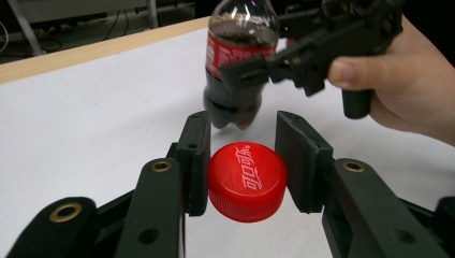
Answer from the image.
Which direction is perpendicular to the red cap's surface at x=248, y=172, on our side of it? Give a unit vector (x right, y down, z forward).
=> (0.05, -0.75, -0.66)
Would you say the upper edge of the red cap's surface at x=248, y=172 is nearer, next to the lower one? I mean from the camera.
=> nope
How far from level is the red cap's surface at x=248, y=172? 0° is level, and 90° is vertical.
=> 6 deg
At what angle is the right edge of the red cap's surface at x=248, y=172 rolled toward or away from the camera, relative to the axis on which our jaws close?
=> 3 deg away
